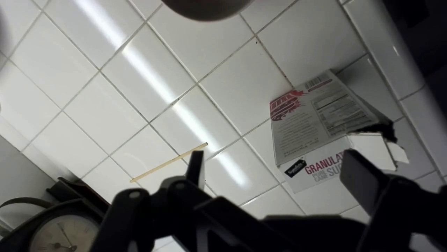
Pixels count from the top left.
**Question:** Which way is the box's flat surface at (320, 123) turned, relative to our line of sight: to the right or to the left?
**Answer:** left

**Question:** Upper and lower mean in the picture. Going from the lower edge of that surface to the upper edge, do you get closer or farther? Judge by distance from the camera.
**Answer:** farther

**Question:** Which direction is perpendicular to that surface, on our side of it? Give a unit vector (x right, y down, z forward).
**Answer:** [-0.57, -0.75, -0.34]

